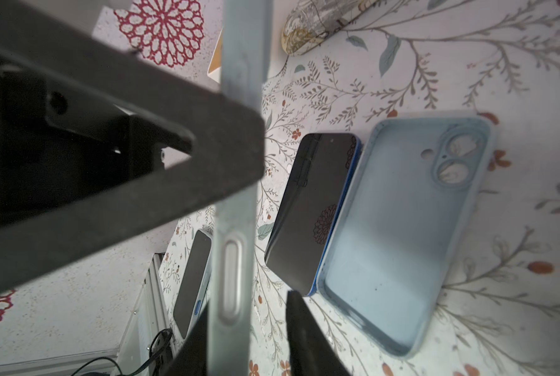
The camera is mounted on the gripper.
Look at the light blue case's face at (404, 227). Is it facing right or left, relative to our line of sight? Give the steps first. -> Normal (right, down, forward): [-0.69, -0.27, -0.67]
Result: left
